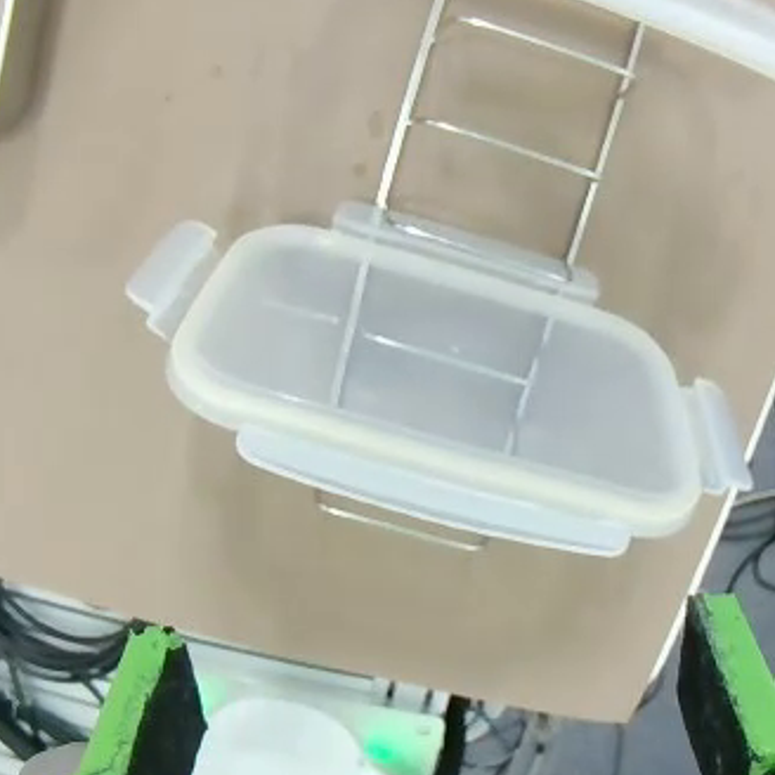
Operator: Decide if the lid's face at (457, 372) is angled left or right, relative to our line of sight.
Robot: Right
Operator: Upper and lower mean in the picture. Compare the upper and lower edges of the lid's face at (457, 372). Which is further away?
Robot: The upper edge
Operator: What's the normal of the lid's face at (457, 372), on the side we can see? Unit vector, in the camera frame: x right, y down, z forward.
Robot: (0.24, -0.83, -0.51)
